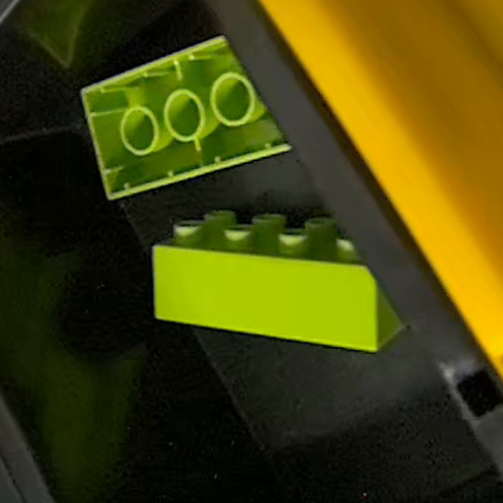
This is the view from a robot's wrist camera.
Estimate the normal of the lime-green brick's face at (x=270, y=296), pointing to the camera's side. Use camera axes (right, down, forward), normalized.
[-0.46, 0.22, -0.86]
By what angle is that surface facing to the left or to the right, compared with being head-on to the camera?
left by 27°
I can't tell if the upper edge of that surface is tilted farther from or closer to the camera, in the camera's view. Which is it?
closer
